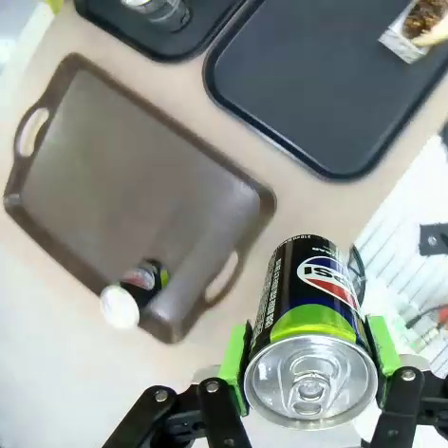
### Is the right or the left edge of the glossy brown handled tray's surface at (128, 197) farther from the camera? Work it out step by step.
Normal (right, down, forward): x=-0.19, y=0.22, z=-0.96
Result: The left edge

